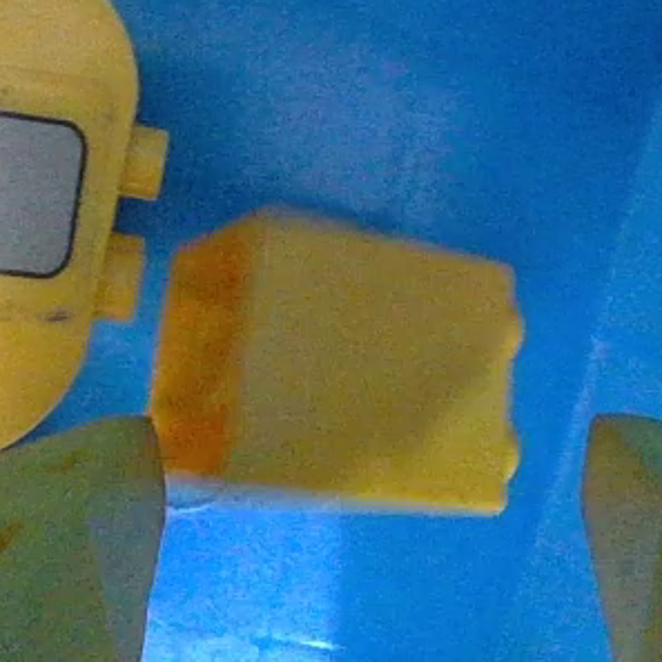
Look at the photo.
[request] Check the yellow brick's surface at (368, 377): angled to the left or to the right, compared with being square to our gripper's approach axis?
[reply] Right.
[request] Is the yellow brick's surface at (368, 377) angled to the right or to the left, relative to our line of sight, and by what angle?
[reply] 24° right.
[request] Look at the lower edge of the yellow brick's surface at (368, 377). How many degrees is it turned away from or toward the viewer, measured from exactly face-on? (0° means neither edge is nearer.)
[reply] 4° away.
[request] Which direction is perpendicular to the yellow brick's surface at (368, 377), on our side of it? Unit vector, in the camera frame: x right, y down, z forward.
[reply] [0.37, 0.03, -0.93]
